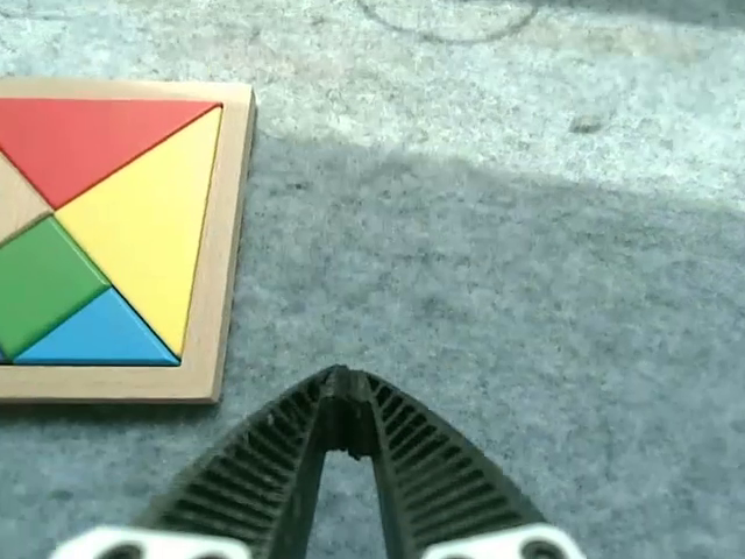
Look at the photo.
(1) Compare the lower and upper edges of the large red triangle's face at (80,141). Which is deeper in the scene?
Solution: The upper edge
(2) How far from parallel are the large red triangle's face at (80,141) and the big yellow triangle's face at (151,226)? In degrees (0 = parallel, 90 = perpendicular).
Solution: 2 degrees
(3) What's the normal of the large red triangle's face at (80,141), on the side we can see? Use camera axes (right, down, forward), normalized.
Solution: (0.03, -0.43, -0.90)
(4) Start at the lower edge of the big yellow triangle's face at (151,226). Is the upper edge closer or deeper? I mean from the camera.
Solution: Deeper
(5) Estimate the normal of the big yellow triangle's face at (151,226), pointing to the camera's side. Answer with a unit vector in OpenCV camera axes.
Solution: (0.06, -0.43, -0.90)
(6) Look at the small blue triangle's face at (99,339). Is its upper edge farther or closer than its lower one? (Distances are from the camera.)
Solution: Farther
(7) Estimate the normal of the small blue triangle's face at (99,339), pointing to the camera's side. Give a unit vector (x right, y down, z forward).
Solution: (0.02, -0.39, -0.92)
